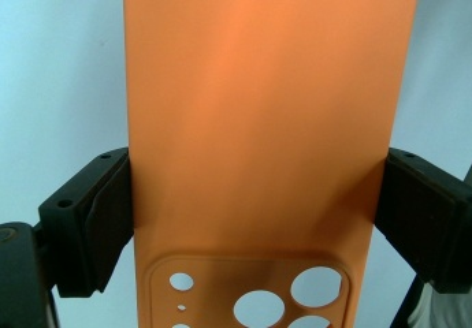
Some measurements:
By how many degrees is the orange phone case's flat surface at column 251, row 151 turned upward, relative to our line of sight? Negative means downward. -13
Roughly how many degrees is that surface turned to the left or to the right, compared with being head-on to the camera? 5° right.
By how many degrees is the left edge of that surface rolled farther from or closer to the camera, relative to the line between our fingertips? 2° closer.
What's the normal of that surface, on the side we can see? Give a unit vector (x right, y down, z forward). (0.04, 0.27, -0.96)
